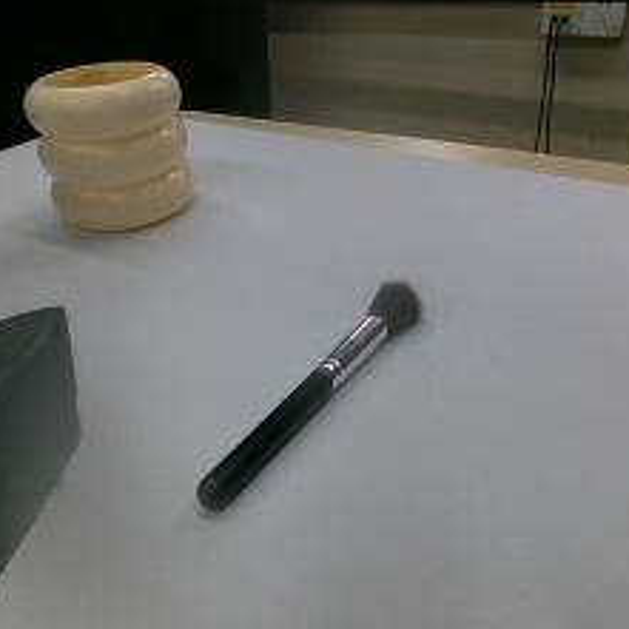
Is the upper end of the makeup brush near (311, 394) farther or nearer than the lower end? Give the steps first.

Ends: upper (413, 290); lower (203, 504)
Axis, lower to upper (right, down, forward): x=0.57, y=-0.50, z=0.66
Result: farther

